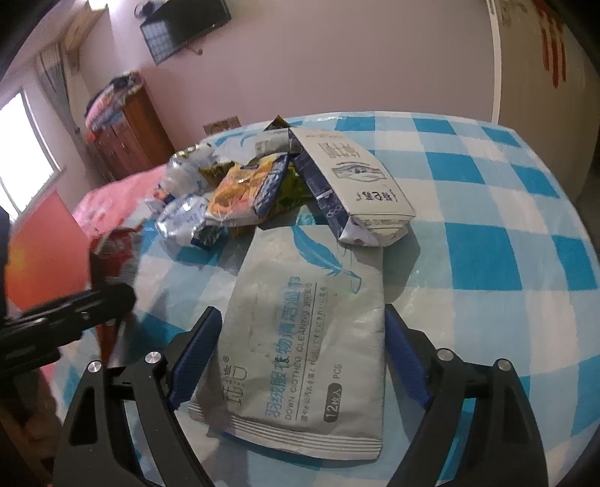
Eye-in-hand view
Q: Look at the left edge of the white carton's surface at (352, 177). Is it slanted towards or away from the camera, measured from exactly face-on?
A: towards
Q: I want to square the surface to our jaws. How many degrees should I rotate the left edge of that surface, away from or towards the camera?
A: turn it away from the camera by 5 deg
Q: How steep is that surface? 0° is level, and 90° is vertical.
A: 19 deg
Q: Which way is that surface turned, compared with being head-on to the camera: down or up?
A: up
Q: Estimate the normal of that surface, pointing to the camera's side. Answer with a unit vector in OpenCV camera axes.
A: x=0.08, y=-0.64, z=-0.76
